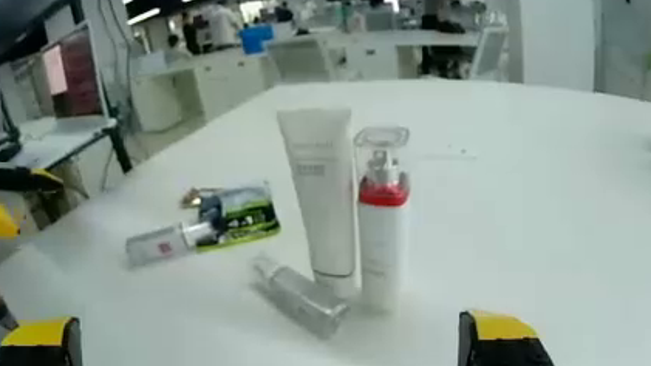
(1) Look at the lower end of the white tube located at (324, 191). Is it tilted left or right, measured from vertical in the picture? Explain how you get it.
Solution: Ends: lower (338, 277); upper (308, 106)
Result: Right
